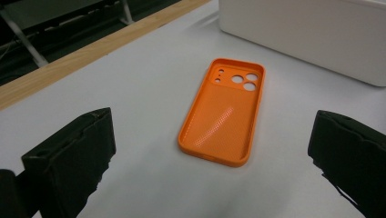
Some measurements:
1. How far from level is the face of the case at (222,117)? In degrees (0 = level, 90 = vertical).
1°
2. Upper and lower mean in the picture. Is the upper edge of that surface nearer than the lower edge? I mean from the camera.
No
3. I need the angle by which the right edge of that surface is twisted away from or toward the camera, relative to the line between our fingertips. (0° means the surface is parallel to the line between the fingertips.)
Toward by 2°
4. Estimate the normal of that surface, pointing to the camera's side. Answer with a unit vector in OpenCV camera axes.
[-0.04, -0.64, -0.77]
